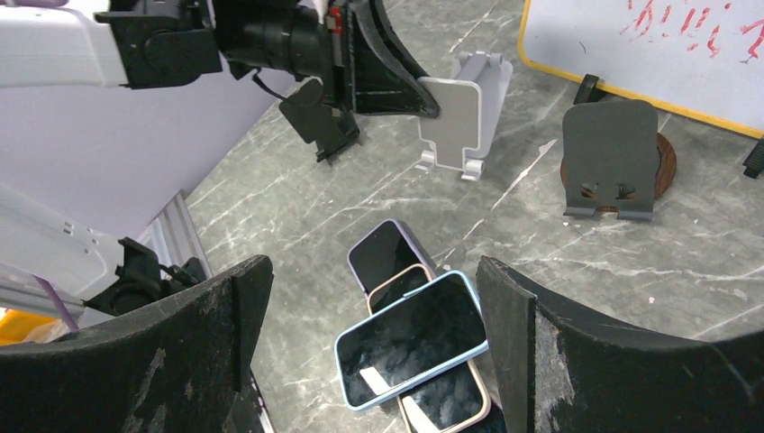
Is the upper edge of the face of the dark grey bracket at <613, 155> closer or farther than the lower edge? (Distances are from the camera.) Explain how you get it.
Normal (right, down, forward): (-0.56, 0.50, -0.66)
Result: closer

